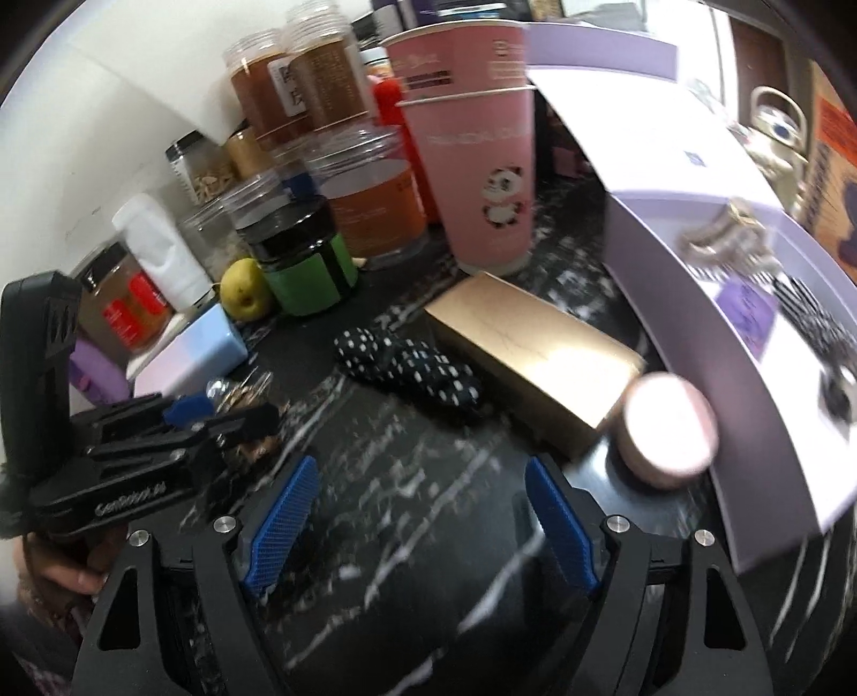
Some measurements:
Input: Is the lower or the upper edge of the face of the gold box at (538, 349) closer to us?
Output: The lower edge
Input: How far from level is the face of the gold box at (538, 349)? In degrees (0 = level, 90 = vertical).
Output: 1°
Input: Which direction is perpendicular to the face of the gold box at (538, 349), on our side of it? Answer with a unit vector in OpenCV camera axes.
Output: (-0.22, -0.66, -0.72)
